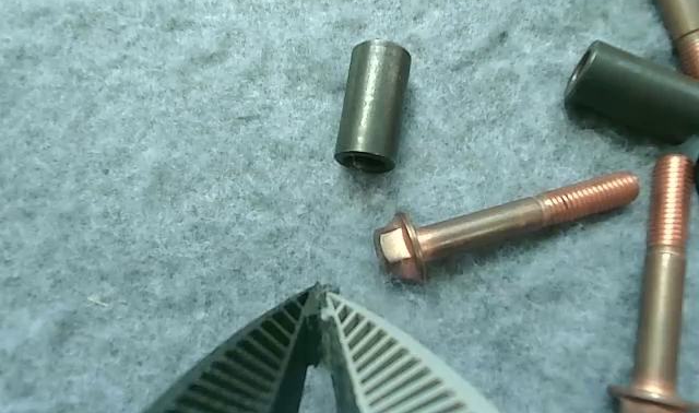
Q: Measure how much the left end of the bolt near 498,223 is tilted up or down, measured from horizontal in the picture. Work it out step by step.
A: Ends: left 378,257; right 638,183
Result: 16 degrees down.
